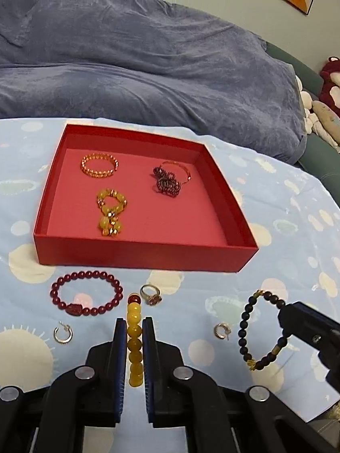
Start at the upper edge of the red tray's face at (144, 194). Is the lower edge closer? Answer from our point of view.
yes
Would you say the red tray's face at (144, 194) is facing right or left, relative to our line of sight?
right
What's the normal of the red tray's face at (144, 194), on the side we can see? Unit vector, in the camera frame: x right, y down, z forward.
x=0.31, y=-0.66, z=-0.69
